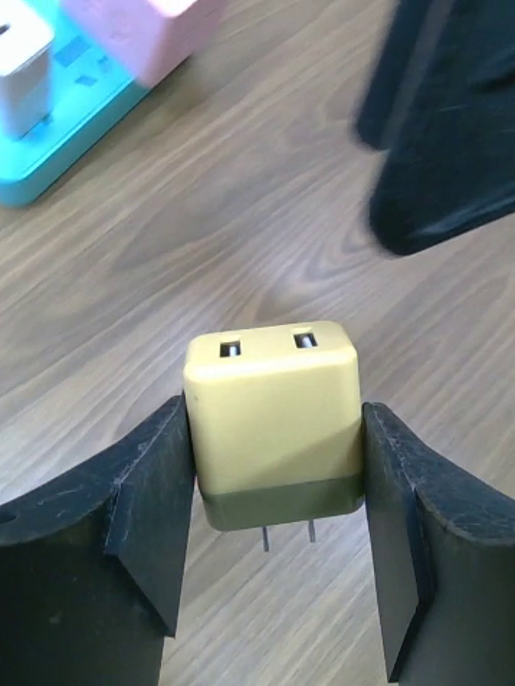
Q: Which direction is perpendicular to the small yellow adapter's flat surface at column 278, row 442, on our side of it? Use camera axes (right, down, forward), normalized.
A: [0.06, 0.29, -0.95]
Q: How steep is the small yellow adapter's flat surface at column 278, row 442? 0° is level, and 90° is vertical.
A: 33 deg
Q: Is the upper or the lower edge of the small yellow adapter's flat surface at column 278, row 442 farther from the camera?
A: lower
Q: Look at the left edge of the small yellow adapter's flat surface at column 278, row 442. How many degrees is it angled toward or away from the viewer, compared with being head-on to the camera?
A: toward by 6 deg
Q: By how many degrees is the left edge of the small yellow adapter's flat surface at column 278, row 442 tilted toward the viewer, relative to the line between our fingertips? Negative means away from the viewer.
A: 8
